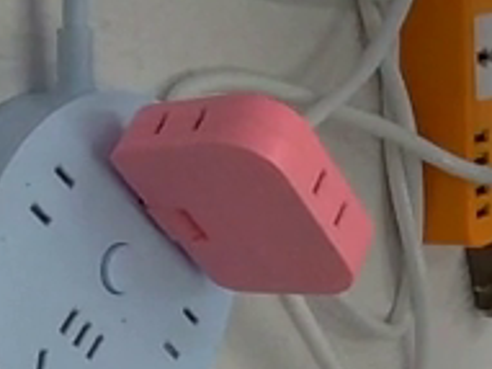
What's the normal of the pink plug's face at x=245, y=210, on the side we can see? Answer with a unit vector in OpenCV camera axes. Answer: [-0.38, 0.75, -0.55]
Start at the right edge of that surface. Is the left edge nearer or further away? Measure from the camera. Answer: further away
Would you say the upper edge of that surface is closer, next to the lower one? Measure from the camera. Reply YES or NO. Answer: YES
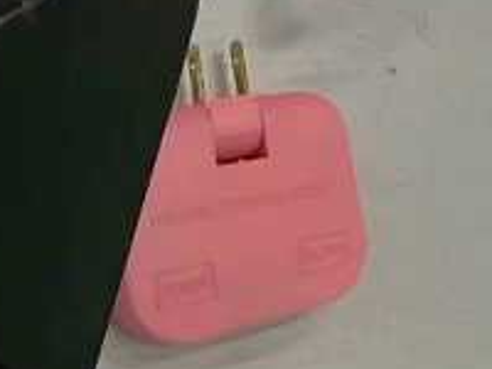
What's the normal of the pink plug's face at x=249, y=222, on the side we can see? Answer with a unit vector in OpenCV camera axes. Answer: [0.37, -0.16, -0.92]
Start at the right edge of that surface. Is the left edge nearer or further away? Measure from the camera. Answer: nearer
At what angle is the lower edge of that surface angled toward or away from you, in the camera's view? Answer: toward me by 8 deg
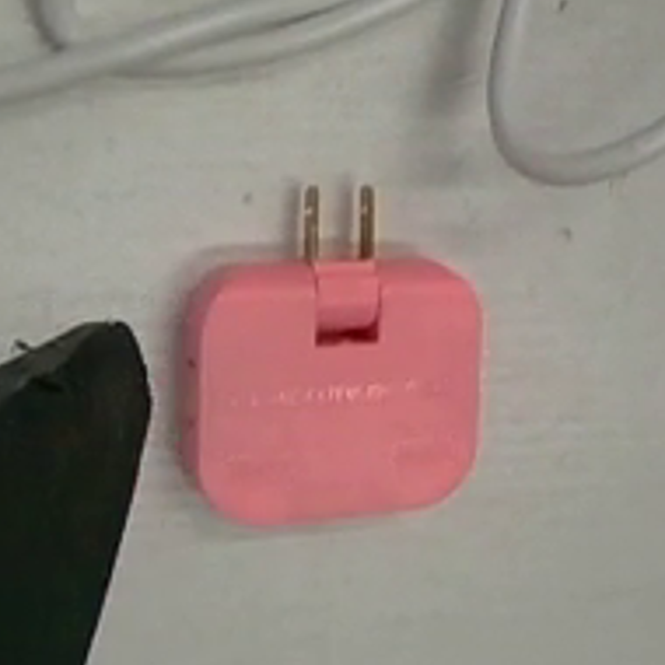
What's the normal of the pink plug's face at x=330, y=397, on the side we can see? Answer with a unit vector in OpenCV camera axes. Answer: [0.30, 0.16, -0.94]
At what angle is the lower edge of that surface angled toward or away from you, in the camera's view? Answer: away from me by 12 deg
